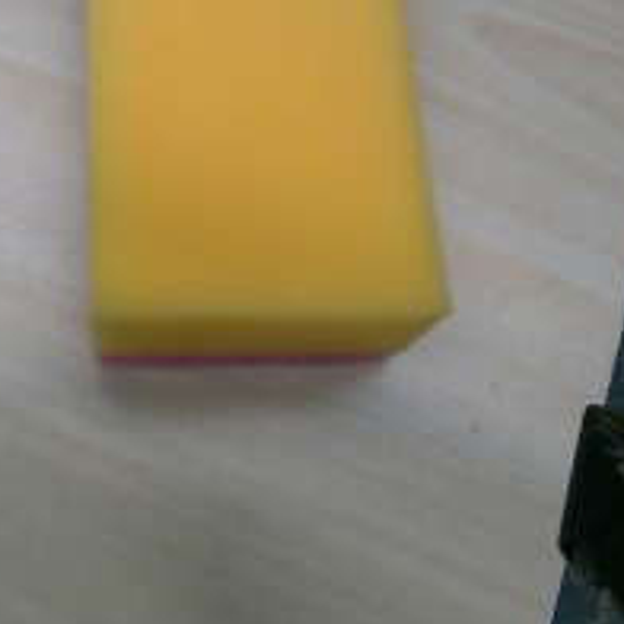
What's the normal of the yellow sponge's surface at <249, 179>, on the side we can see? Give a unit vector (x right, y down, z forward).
[0.25, -0.34, -0.91]
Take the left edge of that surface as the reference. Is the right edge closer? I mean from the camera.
Nope
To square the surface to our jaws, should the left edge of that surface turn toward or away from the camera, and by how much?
Turn it away from the camera by 3°
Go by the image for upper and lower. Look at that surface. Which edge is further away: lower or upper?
The upper edge
